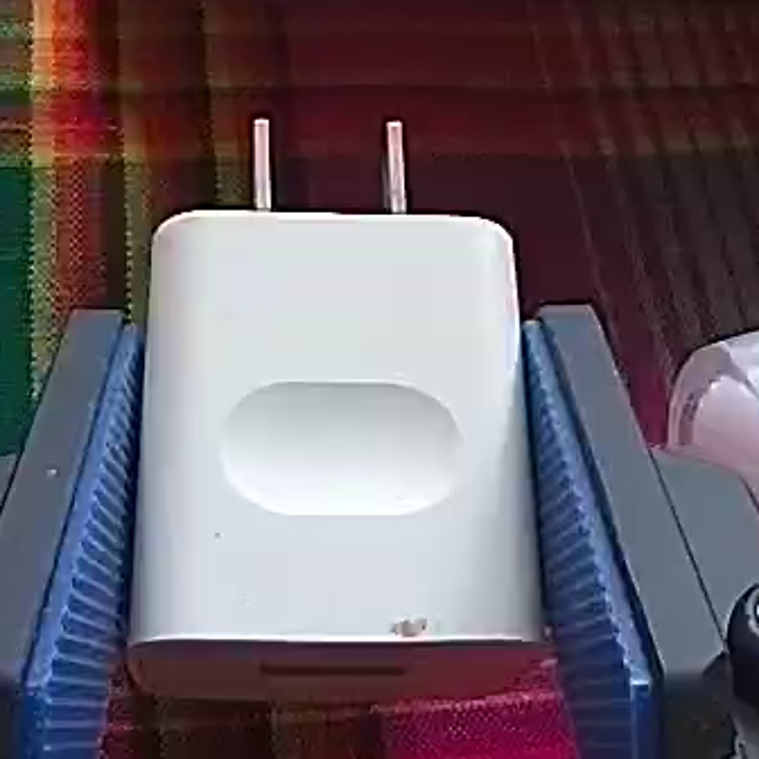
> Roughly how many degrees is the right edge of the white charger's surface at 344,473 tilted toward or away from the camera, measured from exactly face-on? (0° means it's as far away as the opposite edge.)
away by 6°
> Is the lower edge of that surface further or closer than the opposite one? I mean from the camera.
closer
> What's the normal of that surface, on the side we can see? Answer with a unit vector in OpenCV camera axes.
x=0.12, y=-0.40, z=-0.91
